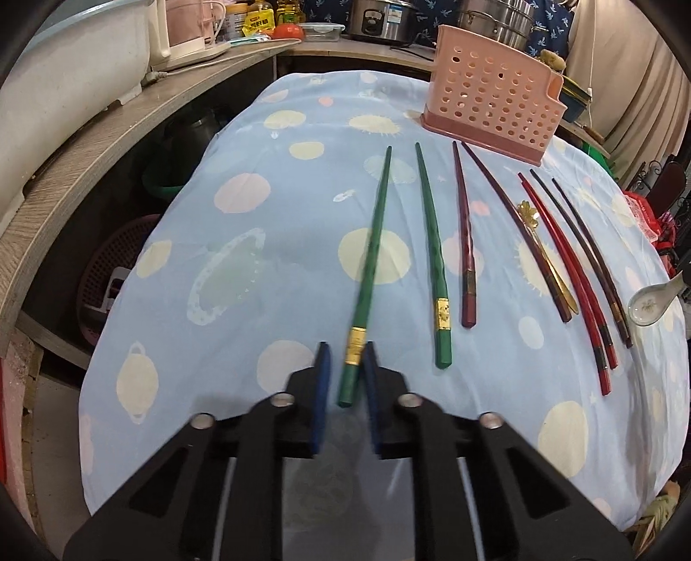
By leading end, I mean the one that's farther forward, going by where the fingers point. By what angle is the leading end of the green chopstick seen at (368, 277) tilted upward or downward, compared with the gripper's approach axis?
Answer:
39° upward
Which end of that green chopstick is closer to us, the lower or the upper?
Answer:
The lower end
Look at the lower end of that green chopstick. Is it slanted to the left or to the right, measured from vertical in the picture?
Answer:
To the left
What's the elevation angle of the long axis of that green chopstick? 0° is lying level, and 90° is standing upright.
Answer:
1°
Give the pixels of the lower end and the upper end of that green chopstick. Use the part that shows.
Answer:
(342, 407) and (389, 146)
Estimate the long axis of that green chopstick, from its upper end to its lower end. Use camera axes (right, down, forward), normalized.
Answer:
(-0.19, 0.80, -0.57)
